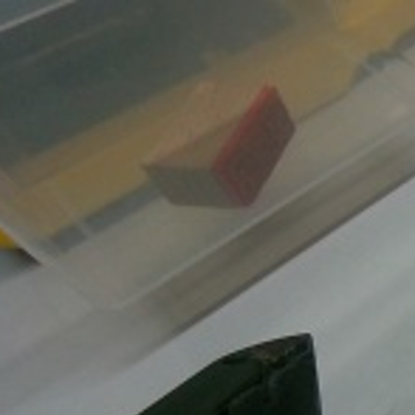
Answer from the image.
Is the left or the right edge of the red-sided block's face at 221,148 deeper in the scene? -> The right edge.
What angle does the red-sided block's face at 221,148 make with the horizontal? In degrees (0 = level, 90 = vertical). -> 86 degrees.
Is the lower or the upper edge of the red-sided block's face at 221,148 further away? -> The lower edge.
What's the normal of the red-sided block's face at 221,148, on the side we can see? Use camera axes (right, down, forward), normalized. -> x=0.44, y=0.47, z=-0.76
